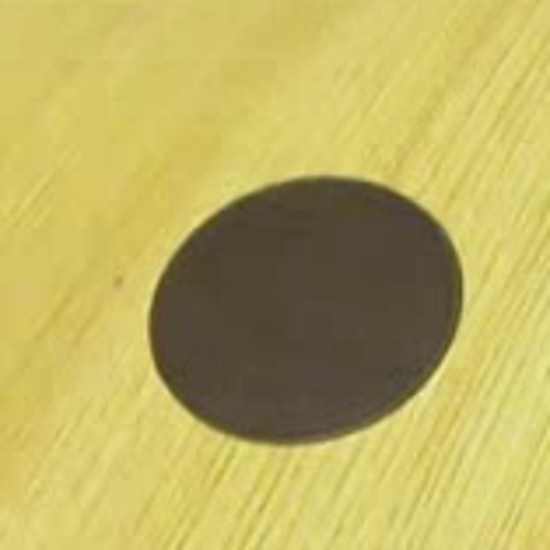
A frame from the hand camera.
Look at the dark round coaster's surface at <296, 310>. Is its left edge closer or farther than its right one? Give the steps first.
Normal (right, down, forward): (-0.37, -0.53, -0.76)
Result: farther
